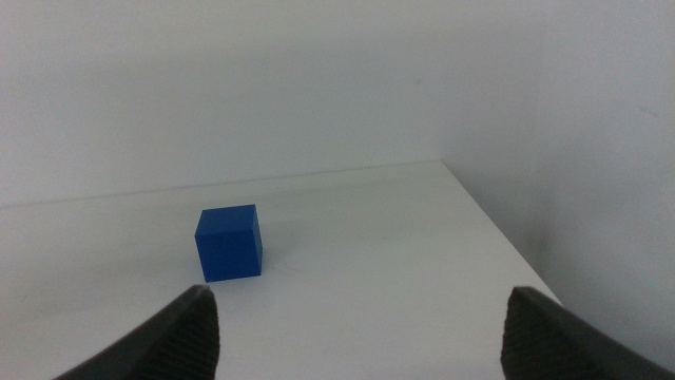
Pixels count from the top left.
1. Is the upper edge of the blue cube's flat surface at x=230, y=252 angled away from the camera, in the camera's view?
No.
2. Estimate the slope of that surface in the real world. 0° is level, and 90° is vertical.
88 degrees.
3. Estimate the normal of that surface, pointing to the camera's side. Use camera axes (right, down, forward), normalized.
(0.17, 0.44, -0.88)
